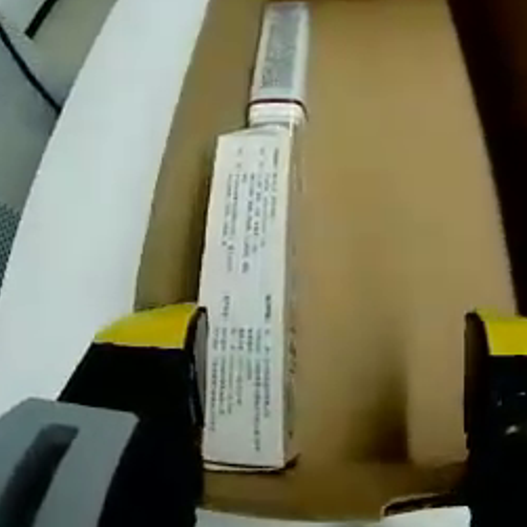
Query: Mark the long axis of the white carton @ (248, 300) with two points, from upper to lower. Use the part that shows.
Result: (258, 127) and (247, 469)
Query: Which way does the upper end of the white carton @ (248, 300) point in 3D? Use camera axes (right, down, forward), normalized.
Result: x=0.04, y=-0.95, z=0.32
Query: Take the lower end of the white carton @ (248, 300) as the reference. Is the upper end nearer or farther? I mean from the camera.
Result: farther
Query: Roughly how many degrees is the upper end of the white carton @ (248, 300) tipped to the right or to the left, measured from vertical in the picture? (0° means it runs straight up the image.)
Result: right by 2 degrees
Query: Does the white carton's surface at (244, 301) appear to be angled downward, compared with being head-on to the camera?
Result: no
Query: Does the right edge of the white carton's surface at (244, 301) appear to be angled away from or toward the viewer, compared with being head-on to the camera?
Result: toward
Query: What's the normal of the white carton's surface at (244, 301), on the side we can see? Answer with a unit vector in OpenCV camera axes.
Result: x=-0.17, y=-0.33, z=-0.93
